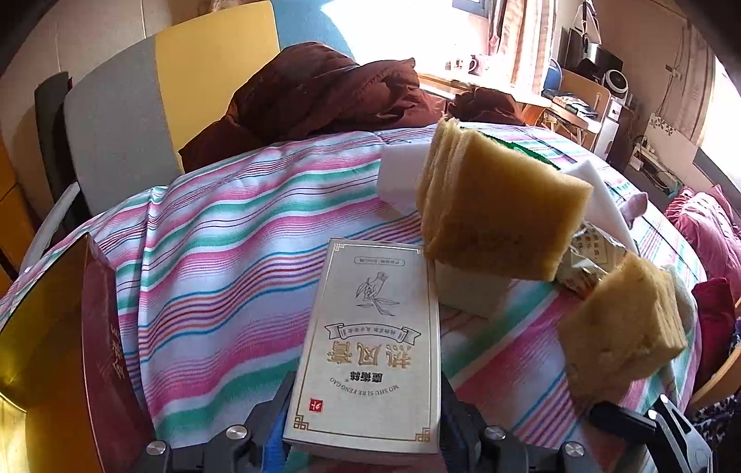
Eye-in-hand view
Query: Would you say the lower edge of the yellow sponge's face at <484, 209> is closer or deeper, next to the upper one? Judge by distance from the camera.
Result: deeper
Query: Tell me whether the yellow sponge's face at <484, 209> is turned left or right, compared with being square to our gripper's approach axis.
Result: left
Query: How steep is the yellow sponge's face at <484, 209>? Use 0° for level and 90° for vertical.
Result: 84 degrees
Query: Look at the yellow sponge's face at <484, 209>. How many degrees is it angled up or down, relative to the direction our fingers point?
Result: down by 29 degrees
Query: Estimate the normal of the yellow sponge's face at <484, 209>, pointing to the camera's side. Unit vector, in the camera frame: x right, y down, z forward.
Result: [-0.43, 0.46, -0.77]
